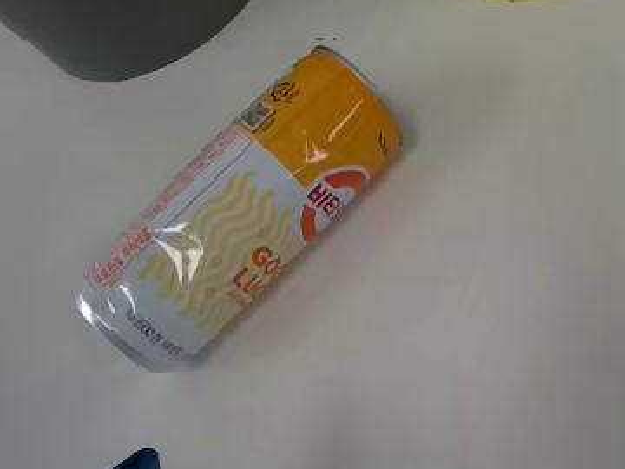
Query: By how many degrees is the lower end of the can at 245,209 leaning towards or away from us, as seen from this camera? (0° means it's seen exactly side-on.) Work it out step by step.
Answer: Ends: lower 115,343; upper 370,82
Axis, upper to lower (right, down, forward): [-0.68, 0.73, -0.07]
Result: 2 degrees towards
